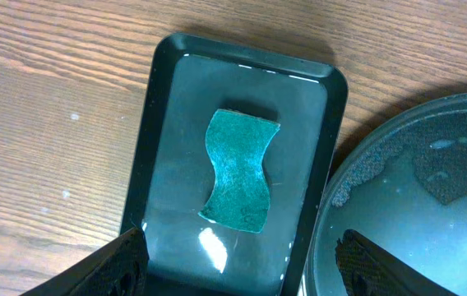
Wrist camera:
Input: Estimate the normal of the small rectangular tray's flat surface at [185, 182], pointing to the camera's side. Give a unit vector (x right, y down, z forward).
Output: (-0.08, 0.06, -1.00)
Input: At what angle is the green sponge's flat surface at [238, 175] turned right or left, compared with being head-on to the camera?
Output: 5° left
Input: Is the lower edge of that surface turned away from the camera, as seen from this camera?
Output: yes
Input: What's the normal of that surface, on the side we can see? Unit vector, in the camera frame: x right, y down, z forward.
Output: (-0.10, 0.15, -0.98)
